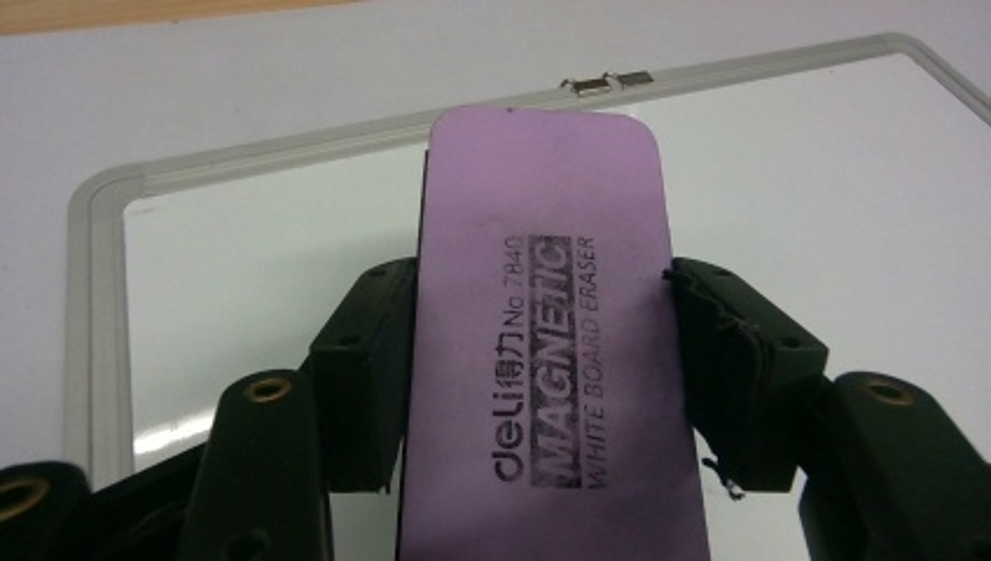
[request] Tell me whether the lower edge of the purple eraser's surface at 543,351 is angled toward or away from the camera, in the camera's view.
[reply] Toward.
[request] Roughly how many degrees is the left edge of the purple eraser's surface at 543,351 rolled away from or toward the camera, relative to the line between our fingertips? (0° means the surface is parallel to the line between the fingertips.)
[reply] Toward by 4°.
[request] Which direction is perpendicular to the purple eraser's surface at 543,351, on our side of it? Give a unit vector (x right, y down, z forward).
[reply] [0.07, -0.37, -0.92]
